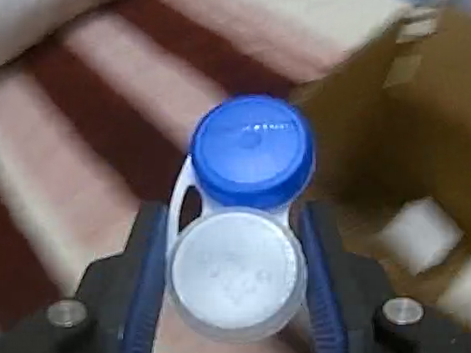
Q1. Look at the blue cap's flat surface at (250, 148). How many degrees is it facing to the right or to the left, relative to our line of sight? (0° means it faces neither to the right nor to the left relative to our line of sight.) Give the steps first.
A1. Normal (right, down, forward): [-0.04, -0.50, -0.87]
Result: left by 1 degree

